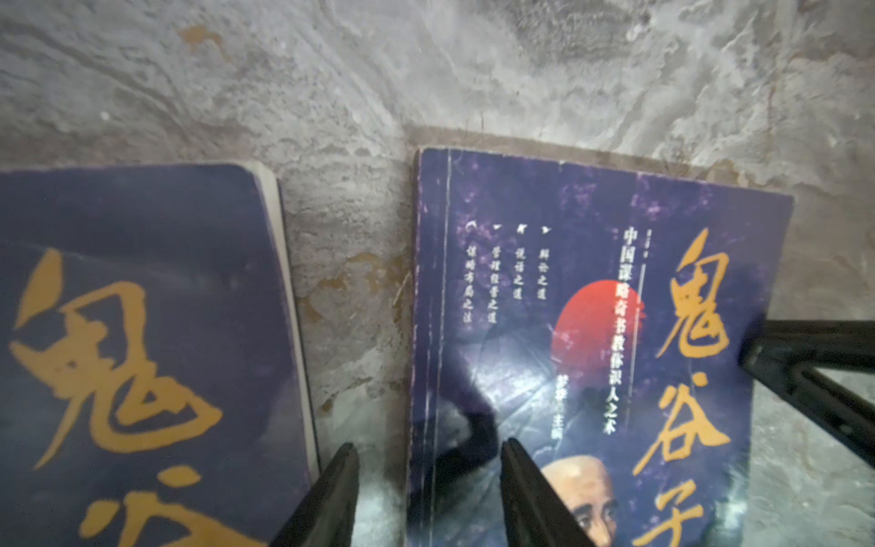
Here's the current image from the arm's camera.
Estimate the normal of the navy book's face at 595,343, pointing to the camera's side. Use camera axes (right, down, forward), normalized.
x=0.27, y=0.11, z=-0.96

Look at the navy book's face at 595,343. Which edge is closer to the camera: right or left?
the left edge

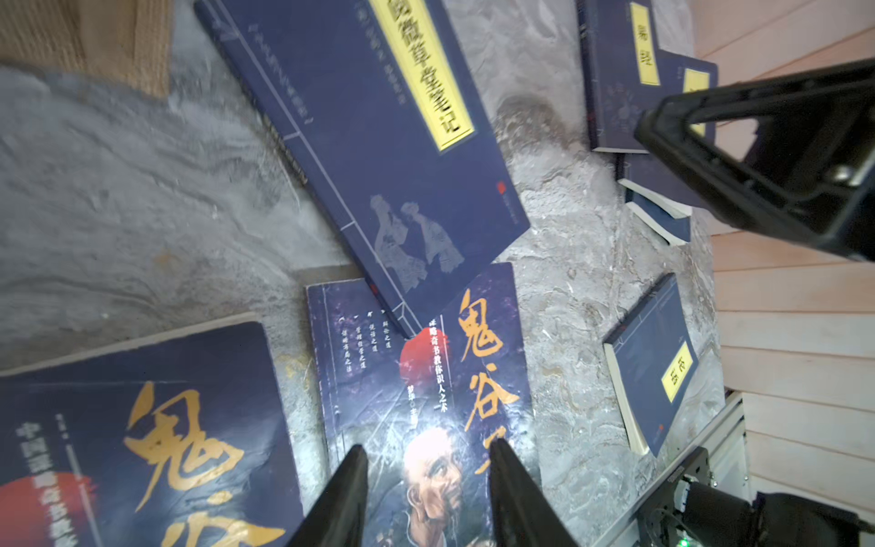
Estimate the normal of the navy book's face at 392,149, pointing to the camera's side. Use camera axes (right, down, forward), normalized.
x=0.53, y=-0.12, z=-0.84

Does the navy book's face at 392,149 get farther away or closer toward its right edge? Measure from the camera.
farther away

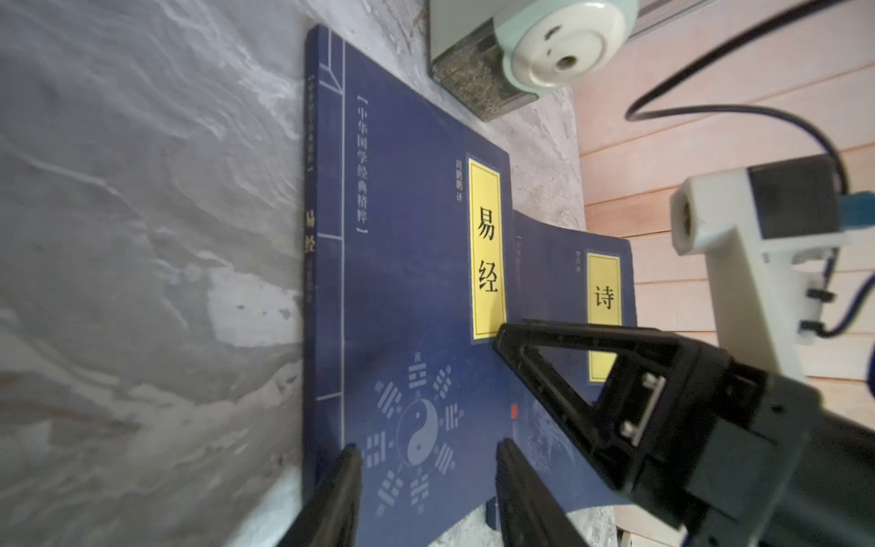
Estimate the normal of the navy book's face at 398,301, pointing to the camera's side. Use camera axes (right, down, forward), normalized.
x=0.72, y=-0.09, z=-0.69

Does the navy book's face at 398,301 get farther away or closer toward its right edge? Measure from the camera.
farther away

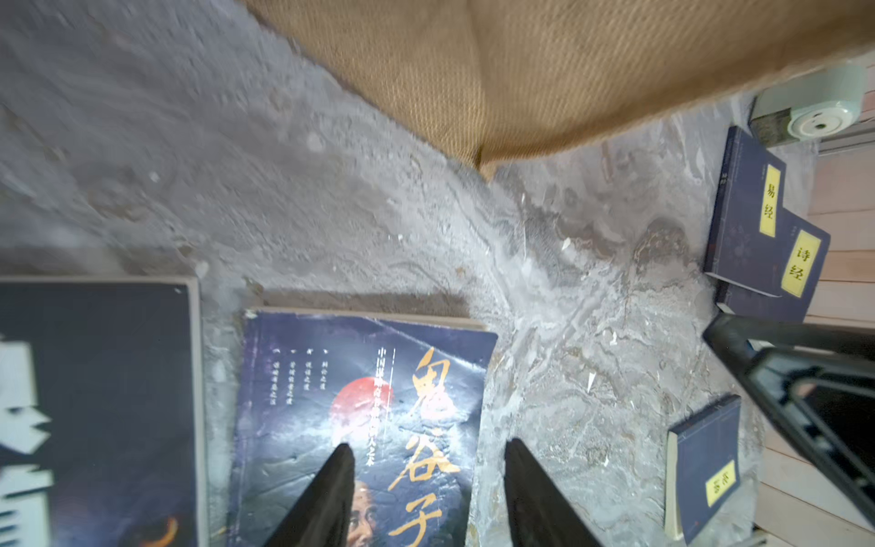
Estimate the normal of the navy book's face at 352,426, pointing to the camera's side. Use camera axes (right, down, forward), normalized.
x=0.38, y=0.07, z=-0.92

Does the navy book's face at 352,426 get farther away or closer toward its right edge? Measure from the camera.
farther away

